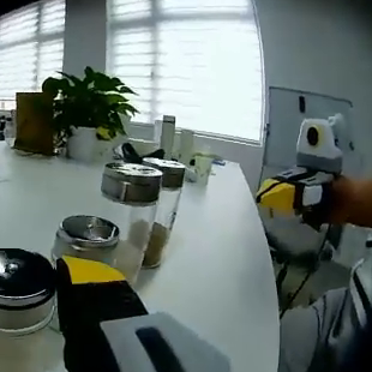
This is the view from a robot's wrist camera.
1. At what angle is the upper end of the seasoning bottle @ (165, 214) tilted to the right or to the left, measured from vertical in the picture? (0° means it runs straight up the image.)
14 degrees to the right.
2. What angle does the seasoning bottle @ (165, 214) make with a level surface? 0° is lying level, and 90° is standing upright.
89 degrees.
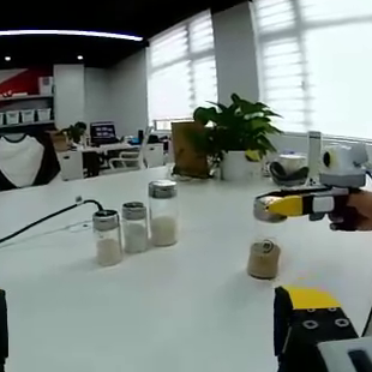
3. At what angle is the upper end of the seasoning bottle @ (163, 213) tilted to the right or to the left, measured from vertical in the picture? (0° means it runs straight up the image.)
2 degrees to the left.
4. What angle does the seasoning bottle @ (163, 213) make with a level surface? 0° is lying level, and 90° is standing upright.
87 degrees.
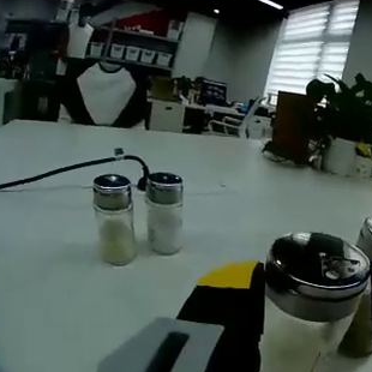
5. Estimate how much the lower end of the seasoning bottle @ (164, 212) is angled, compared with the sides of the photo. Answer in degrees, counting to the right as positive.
0
